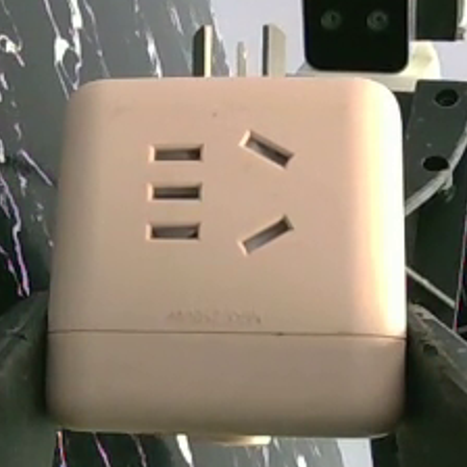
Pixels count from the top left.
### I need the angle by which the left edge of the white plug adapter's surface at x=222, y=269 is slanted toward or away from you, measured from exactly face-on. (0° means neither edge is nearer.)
away by 4 degrees

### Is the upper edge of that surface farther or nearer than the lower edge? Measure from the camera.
farther

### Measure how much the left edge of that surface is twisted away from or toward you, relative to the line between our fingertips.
away by 3 degrees

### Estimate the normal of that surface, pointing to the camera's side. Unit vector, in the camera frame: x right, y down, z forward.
(-0.05, -0.28, -0.96)

